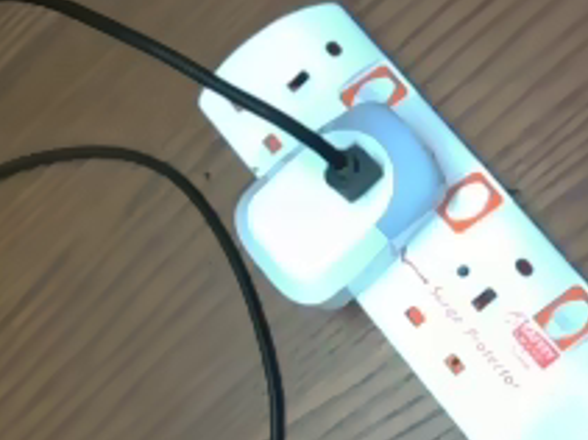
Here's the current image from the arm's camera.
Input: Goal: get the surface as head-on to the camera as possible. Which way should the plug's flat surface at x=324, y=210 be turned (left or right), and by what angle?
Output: Turn it 18 degrees right.
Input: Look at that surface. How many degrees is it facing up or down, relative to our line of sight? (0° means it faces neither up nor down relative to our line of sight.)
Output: 6 degrees up.
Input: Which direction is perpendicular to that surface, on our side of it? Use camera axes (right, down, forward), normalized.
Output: x=-0.34, y=-0.09, z=-0.94
